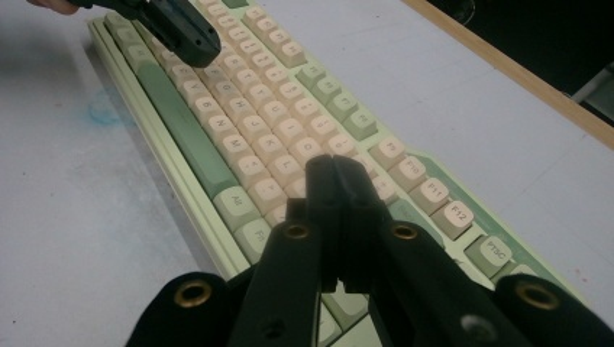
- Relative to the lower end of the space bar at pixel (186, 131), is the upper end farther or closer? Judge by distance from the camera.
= Farther.
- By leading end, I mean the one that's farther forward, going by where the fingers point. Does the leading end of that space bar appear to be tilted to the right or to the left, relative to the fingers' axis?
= To the left.
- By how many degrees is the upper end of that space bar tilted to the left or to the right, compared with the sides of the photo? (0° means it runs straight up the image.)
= To the left by 32 degrees.
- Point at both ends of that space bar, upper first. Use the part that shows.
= (143, 64) and (224, 191)
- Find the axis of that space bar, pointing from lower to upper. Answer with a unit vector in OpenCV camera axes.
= (-0.57, -0.71, 0.40)
